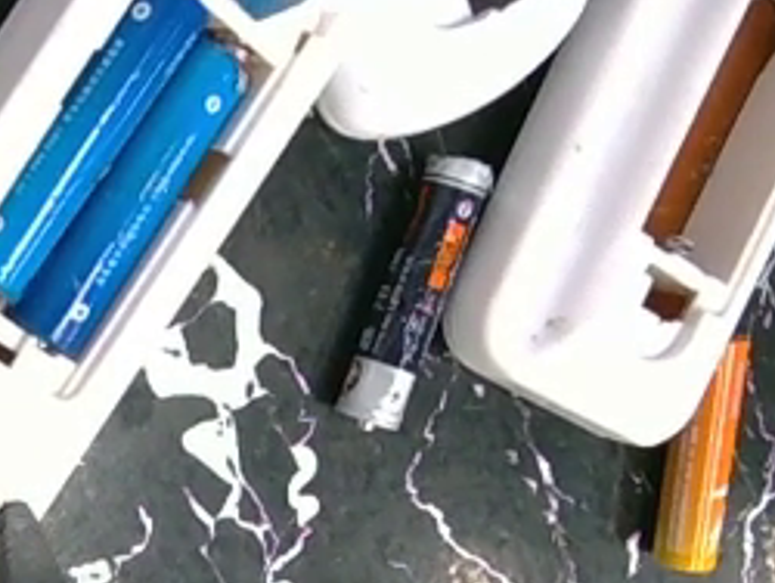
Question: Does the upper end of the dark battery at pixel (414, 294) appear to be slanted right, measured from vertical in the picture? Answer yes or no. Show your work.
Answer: Ends: upper (469, 157); lower (360, 426)
Result: yes

